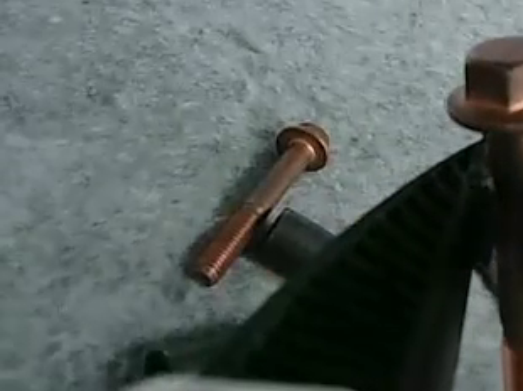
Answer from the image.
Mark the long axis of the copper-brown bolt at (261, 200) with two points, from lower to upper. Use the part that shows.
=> (199, 280) and (319, 126)
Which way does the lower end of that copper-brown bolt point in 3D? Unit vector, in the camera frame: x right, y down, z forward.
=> [-0.45, 0.61, -0.65]
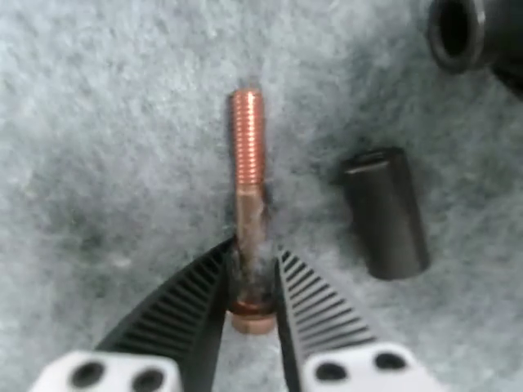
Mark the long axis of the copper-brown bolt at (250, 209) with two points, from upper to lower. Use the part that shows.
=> (249, 89) and (251, 333)
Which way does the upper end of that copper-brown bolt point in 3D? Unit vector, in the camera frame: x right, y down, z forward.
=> [-0.01, -1.00, -0.09]
